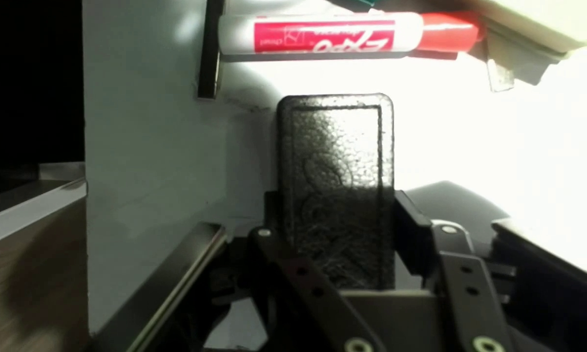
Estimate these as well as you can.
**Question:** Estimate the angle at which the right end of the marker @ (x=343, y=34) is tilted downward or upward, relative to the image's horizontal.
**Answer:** Up by 1°

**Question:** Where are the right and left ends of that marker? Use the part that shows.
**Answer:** (x=485, y=32) and (x=218, y=36)

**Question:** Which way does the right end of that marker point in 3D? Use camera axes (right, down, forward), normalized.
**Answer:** (1.00, 0.02, -0.04)

